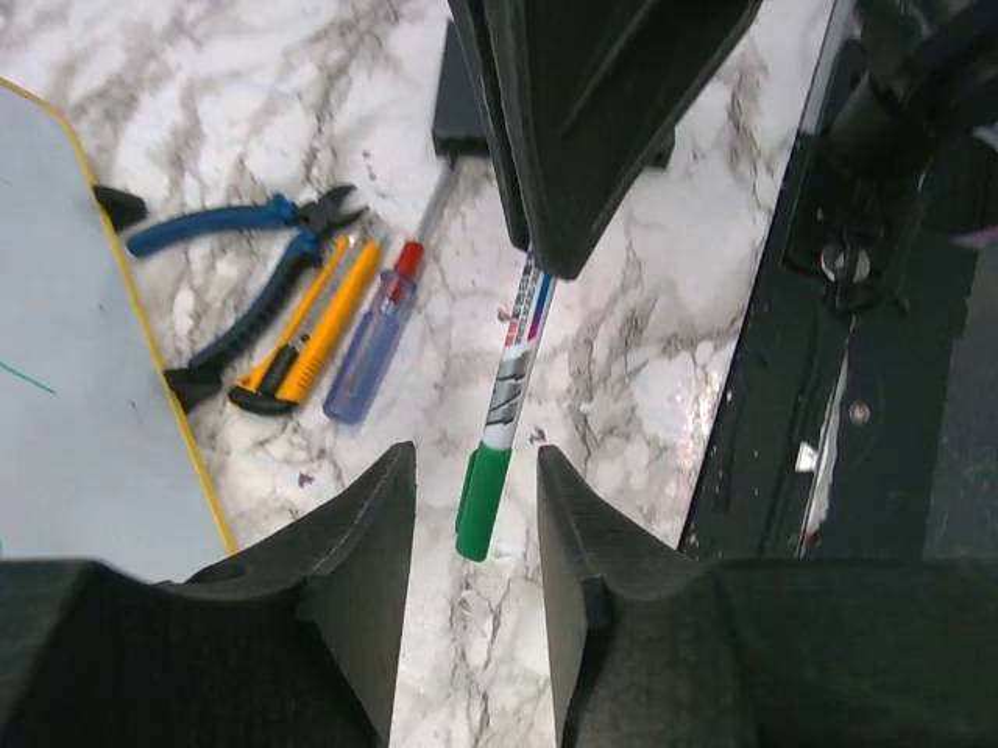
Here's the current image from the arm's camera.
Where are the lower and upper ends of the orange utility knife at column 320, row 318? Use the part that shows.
column 261, row 419 and column 378, row 218
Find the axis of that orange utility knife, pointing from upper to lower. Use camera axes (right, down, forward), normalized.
(-0.39, 0.86, -0.33)
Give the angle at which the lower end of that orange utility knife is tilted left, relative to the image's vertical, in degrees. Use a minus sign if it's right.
30
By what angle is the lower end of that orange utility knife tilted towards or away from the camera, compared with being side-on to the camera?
Towards the camera by 17 degrees
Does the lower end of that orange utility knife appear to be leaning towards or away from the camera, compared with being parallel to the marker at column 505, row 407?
Towards the camera
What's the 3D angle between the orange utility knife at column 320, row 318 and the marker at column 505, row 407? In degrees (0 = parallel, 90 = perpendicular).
38 degrees
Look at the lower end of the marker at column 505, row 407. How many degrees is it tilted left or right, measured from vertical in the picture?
Left by 15 degrees
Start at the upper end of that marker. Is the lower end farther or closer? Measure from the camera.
Farther
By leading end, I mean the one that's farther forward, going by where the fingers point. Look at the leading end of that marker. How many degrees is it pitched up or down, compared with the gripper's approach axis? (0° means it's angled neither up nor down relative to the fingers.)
Up by 59 degrees
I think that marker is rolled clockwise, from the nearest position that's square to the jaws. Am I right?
Yes
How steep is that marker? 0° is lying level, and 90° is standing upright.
36 degrees
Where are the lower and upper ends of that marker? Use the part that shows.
column 464, row 558 and column 544, row 258
